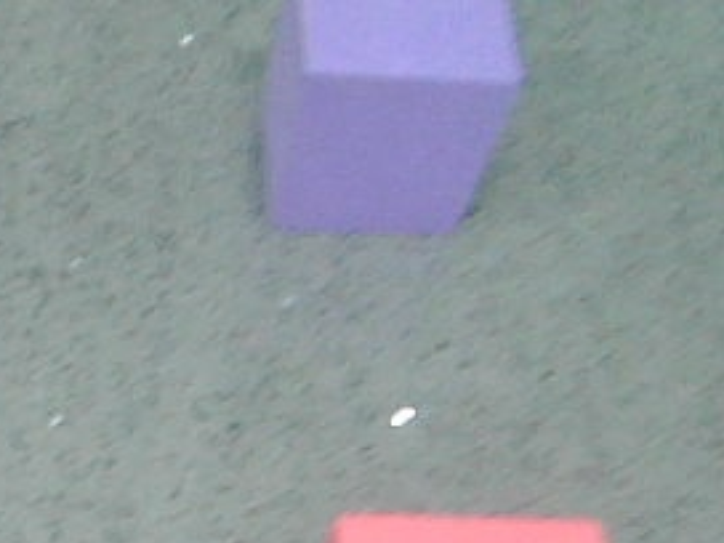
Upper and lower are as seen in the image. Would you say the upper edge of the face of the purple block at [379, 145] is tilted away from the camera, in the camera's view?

Nope

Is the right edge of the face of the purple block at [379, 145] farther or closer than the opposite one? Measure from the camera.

Farther

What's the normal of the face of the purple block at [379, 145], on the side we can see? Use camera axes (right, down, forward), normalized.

(0.12, 0.73, -0.67)

